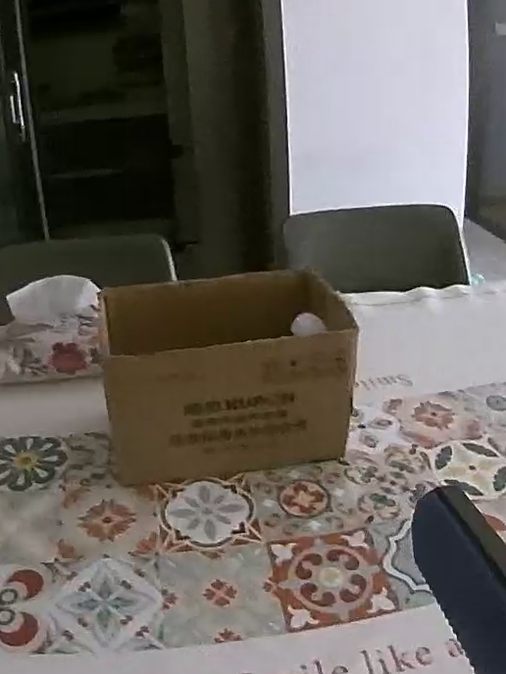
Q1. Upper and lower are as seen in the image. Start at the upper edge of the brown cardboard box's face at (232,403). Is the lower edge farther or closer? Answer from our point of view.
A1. Farther

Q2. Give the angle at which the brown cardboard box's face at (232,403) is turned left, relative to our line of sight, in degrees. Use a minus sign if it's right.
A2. -12

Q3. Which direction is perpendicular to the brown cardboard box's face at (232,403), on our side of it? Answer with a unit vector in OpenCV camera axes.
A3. (0.21, 0.48, -0.85)

